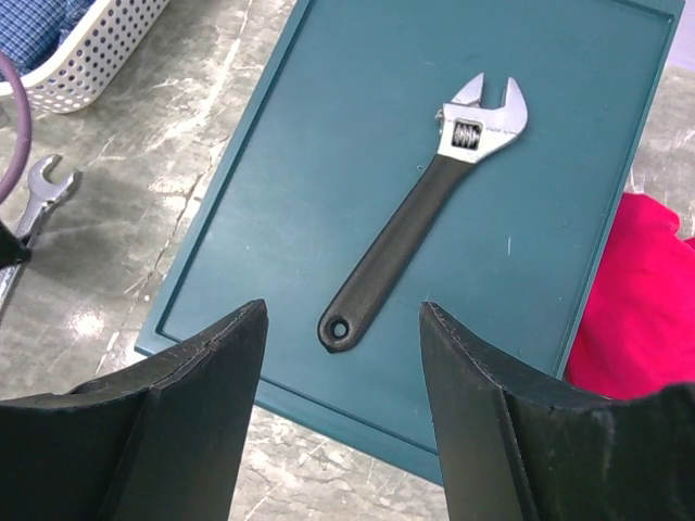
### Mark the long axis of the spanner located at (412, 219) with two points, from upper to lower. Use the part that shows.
(507, 75) and (326, 350)

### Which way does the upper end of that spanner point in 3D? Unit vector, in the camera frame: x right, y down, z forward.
[0.55, -0.83, 0.05]

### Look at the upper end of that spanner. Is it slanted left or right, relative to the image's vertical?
right

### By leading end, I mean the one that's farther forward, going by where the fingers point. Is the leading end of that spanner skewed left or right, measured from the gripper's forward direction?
right

